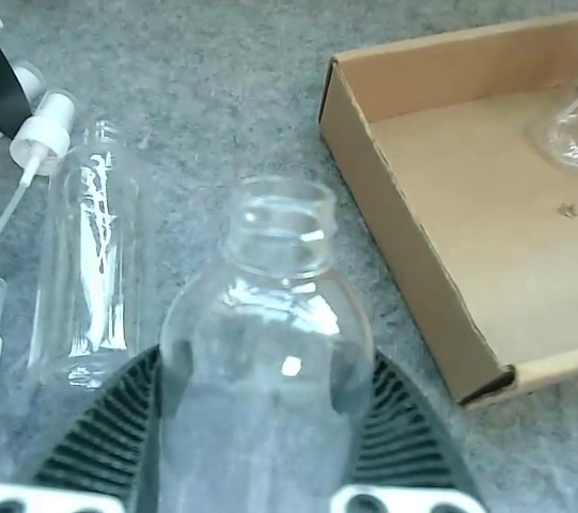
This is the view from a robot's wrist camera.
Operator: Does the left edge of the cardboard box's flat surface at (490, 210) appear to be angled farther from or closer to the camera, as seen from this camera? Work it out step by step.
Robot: Normal (right, down, forward): (0.08, -0.51, -0.86)
Result: closer
